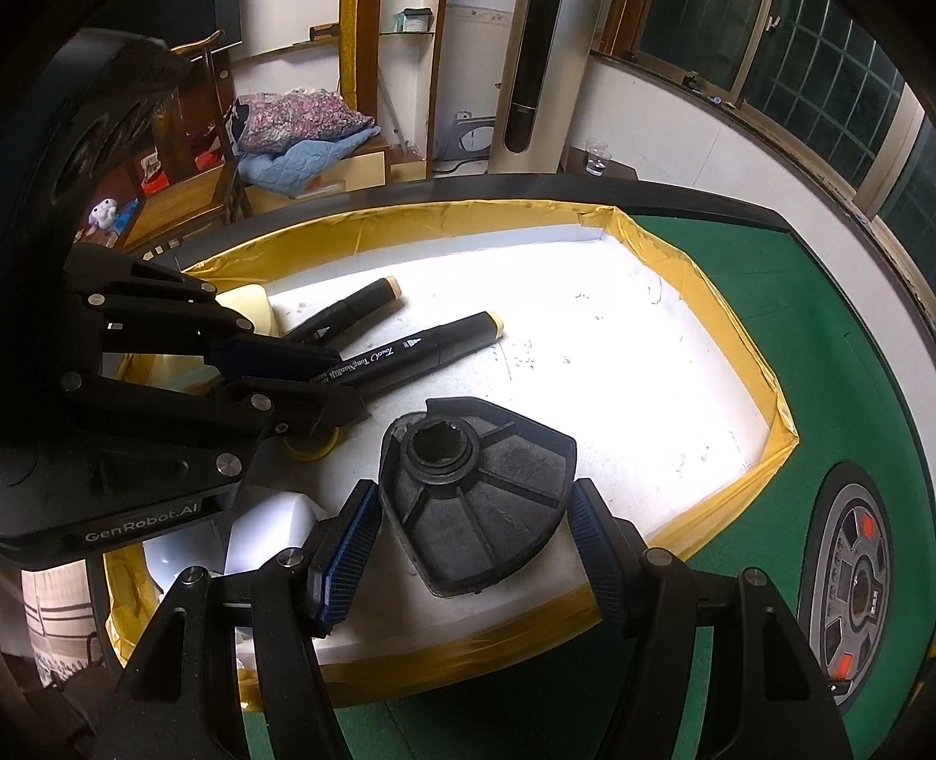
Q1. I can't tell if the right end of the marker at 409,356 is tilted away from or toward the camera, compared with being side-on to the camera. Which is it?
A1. away

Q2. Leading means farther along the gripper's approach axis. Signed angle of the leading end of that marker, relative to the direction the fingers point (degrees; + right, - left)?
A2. 57

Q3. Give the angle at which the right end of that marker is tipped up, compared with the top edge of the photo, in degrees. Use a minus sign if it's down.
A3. 20

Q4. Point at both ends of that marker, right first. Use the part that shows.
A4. 503,324 and 315,391

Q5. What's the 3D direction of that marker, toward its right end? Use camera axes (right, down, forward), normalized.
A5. [0.82, -0.34, 0.46]

